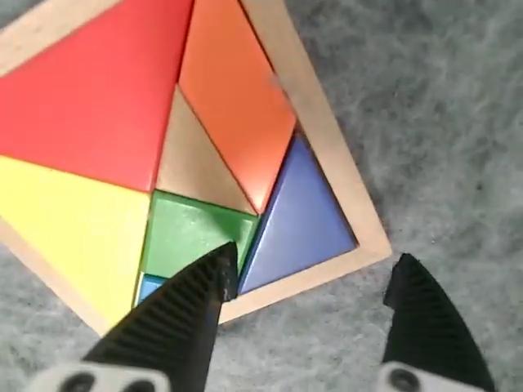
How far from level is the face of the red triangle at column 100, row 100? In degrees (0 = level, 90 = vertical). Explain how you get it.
Normal (right, down, forward): [-0.03, 0.50, -0.86]
Up: [0.02, 0.55, -0.84]
Result: 4 deg
